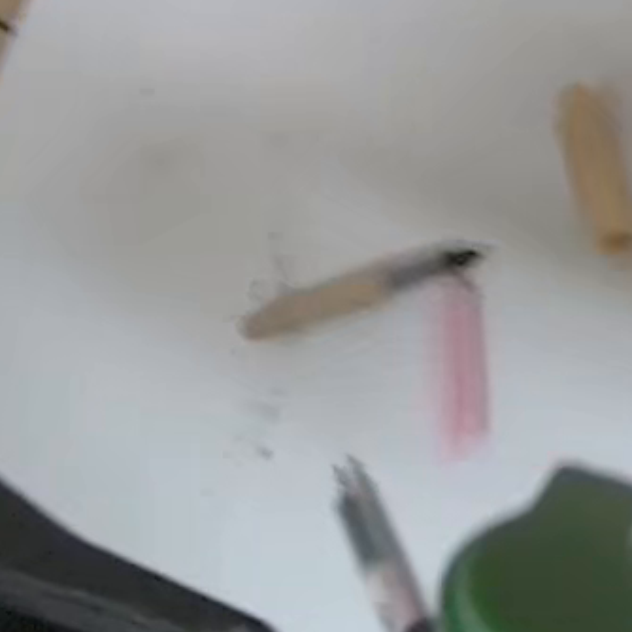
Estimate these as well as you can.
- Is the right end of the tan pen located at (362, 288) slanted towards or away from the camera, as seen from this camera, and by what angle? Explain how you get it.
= Ends: right (480, 245); left (240, 332)
Axis, left to right (right, down, forward): (0.65, -0.20, -0.73)
Result: Towards by 45°.
